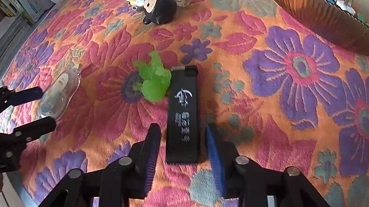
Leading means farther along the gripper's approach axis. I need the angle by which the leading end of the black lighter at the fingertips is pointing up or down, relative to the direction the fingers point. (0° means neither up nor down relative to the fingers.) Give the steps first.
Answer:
Ends: upper (183, 65); lower (182, 164)
Axis, lower to upper (right, down, forward): (0.00, -0.89, 0.45)
Fingers: (-0.02, -0.36, 0.93)
Result: Up by 42°.
